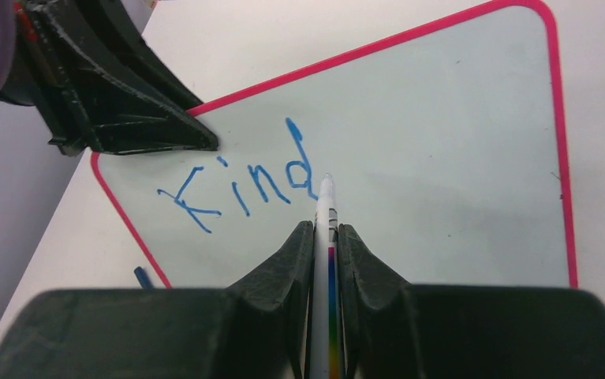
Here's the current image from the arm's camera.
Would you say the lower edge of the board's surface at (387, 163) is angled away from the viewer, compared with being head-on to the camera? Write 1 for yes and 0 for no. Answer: 1
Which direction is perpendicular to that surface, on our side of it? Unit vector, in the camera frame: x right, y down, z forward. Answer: (-0.20, 0.40, -0.89)
